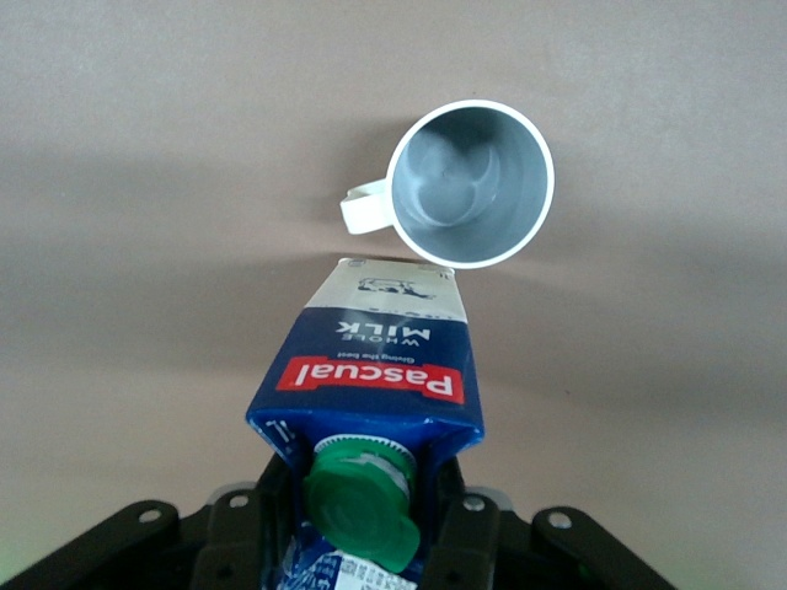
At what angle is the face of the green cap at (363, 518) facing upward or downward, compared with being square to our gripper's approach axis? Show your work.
Normal (right, down, forward): (-0.27, 0.26, -0.93)
Fingers: (0.01, -0.08, 1.00)
Result: 11 degrees down.
